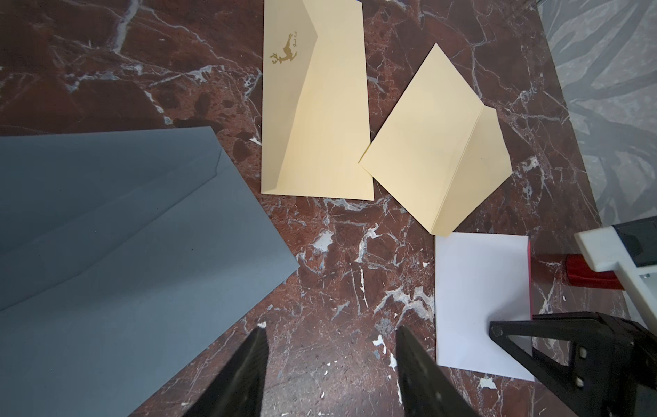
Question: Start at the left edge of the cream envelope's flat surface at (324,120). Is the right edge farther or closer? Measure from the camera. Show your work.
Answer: Normal (right, down, forward): x=0.40, y=-0.17, z=-0.90
Result: Farther.

